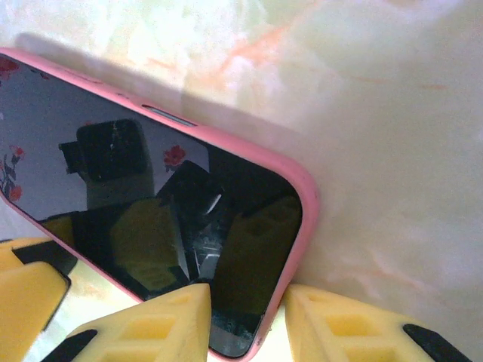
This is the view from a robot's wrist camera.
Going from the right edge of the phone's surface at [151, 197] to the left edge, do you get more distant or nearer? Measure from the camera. more distant
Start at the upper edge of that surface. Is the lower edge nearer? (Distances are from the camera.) no
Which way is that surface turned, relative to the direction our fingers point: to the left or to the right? left
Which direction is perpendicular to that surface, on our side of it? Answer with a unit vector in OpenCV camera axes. [-0.46, 0.24, -0.86]
